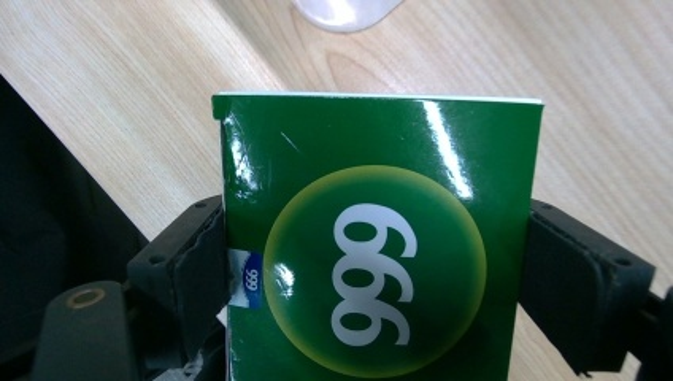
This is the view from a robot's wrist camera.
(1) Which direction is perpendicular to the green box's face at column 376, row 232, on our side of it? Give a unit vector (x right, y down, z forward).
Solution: x=-0.05, y=0.16, z=-0.99
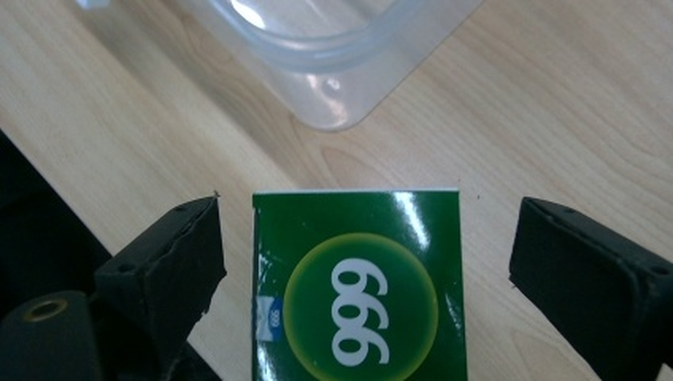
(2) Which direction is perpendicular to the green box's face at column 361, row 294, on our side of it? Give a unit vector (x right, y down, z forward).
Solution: x=-0.04, y=-0.08, z=-1.00
